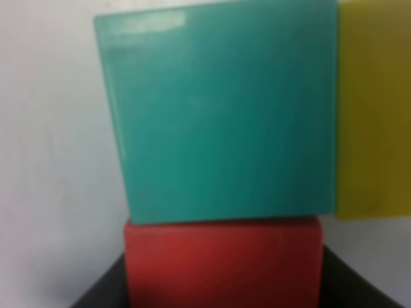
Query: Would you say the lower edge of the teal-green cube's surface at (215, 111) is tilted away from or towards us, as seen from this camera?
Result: away
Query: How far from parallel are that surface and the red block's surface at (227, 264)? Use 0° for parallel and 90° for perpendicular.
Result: 1 degree
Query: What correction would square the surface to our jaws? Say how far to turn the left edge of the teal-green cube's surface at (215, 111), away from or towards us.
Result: turn it towards us by 1 degree
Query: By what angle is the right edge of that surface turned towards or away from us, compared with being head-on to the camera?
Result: away by 2 degrees
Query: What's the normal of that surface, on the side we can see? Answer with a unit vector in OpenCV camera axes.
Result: (0.02, 0.33, -0.94)
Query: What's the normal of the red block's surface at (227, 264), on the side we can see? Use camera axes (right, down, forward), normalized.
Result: (-0.01, 0.33, -0.94)
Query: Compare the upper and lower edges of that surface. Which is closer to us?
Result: upper
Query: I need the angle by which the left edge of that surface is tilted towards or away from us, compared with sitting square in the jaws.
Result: away by 2 degrees
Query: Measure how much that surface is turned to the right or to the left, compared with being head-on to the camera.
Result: right by 3 degrees
